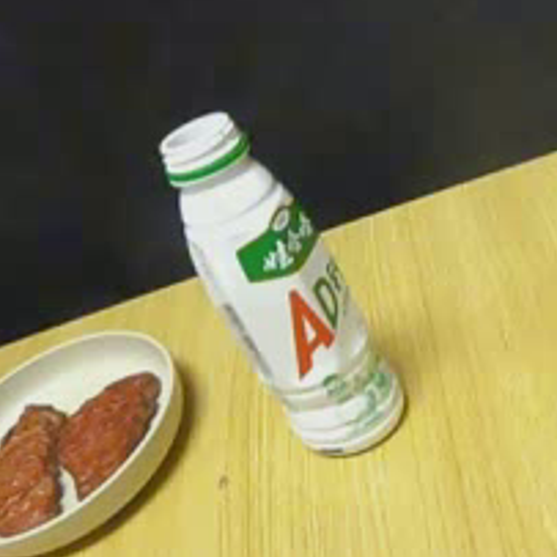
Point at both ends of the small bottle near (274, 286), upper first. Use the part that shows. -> (191, 121) and (368, 448)
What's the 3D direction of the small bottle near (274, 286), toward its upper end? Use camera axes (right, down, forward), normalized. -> x=-0.40, y=-0.85, z=-0.35
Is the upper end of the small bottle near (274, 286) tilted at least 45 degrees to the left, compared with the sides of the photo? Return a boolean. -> False
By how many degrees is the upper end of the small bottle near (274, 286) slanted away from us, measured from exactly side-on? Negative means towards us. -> -22
